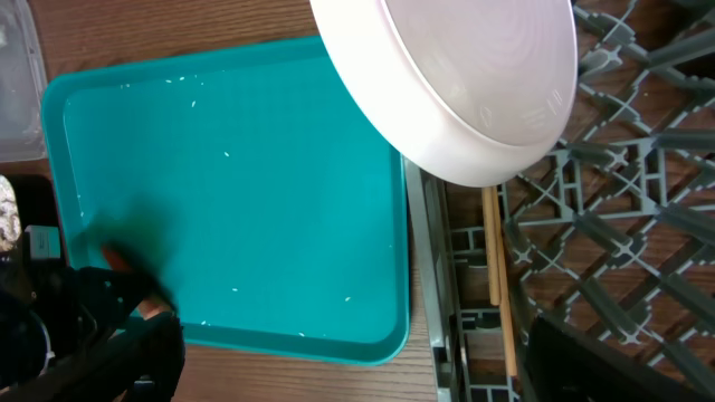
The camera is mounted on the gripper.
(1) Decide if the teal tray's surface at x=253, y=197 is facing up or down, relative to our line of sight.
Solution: Down.
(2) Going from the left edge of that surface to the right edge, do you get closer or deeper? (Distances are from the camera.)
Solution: Closer.
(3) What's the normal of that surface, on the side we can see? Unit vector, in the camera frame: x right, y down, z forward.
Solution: x=-0.28, y=0.18, z=-0.94
